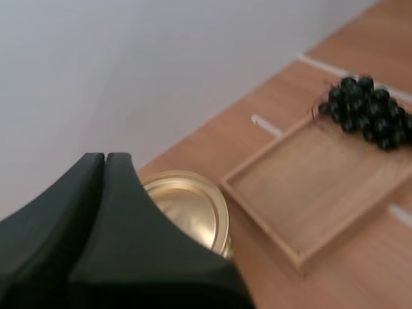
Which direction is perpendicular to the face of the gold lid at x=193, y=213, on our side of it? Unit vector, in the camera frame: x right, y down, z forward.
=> x=-0.23, y=-0.73, z=-0.64
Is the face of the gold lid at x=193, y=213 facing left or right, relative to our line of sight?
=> left
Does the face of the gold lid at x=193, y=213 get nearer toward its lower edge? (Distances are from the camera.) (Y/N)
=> Y
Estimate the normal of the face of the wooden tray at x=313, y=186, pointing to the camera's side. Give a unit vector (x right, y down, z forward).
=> x=-0.31, y=-0.66, z=-0.69
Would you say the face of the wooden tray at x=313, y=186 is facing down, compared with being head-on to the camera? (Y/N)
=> N
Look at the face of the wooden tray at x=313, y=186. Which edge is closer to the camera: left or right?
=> right
